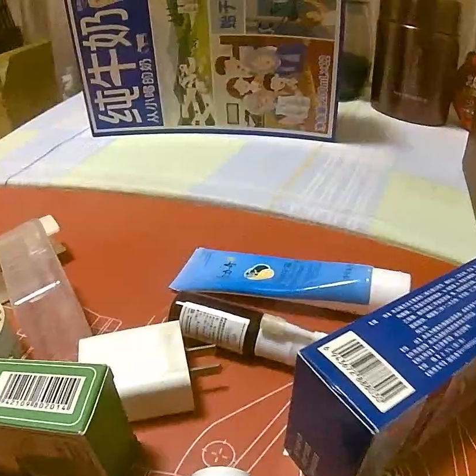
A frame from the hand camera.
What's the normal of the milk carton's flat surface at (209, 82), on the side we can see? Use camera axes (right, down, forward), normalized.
x=-0.18, y=0.57, z=-0.80
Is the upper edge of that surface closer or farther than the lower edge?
Closer
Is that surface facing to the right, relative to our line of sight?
No
